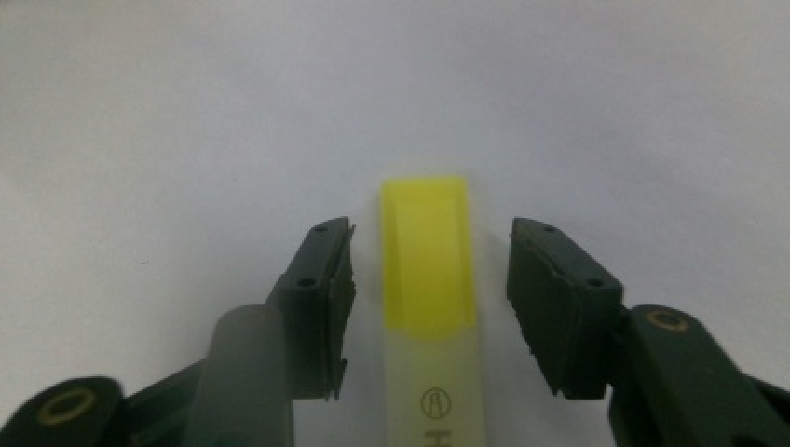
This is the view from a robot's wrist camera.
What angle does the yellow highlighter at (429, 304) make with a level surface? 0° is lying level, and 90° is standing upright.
9°.
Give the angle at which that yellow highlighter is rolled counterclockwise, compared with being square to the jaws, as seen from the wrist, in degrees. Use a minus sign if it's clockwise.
1
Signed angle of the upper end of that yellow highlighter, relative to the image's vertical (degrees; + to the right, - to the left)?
0
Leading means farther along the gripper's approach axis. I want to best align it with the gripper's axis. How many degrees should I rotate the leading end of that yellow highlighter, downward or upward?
Turn it downward by 73°.
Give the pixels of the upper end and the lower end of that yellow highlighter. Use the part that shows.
(428, 178) and (430, 446)
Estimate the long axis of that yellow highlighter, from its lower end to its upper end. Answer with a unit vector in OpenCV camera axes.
[-0.01, -1.00, -0.02]
